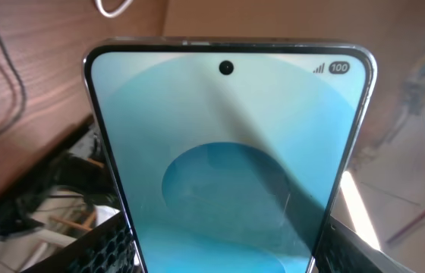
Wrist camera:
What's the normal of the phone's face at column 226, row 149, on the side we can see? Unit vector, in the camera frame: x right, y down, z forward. (-0.10, 0.48, -0.87)
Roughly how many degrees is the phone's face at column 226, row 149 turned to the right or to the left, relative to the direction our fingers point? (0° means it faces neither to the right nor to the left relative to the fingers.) 2° to the left
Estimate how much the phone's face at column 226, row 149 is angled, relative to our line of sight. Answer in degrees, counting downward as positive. 32
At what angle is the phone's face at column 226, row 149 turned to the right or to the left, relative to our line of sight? 3° to the left
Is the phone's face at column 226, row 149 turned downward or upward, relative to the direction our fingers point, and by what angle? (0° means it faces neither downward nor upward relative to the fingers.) 3° downward
